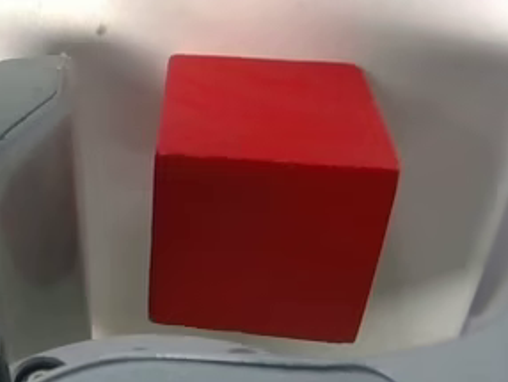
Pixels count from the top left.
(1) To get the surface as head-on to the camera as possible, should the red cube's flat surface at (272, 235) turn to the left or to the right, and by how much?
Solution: turn it 6° to the left
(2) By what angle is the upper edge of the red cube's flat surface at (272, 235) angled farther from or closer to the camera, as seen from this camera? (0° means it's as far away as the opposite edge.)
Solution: 34° closer to the camera
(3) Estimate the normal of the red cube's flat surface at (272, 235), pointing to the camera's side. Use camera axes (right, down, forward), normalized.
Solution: [0.07, 0.50, -0.86]
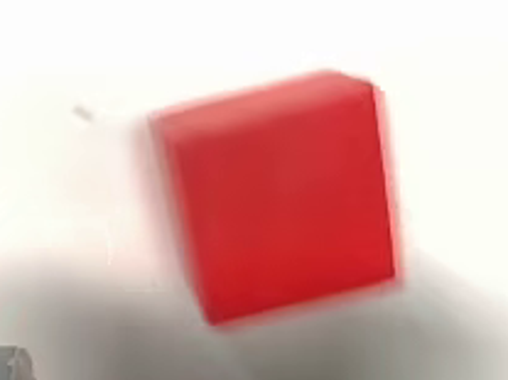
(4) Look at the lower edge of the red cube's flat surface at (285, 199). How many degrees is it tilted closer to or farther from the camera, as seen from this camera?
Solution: 7° farther from the camera
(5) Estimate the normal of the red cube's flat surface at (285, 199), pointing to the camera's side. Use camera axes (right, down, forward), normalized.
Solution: [0.21, 0.11, -0.97]
